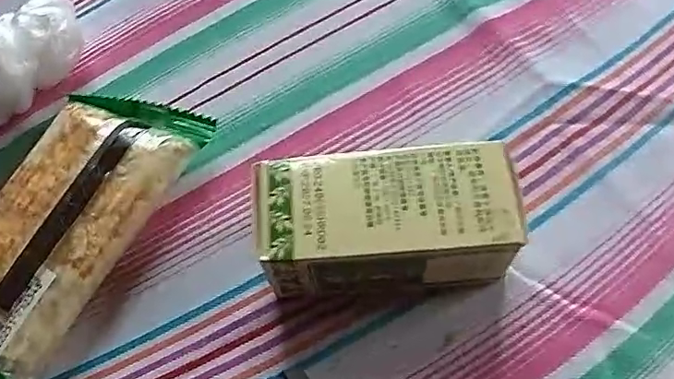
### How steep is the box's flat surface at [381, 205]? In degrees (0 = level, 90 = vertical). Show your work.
Normal (right, down, forward): x=-0.05, y=-0.45, z=-0.89
Up: x=-0.04, y=-0.45, z=-0.89
Result: 1°

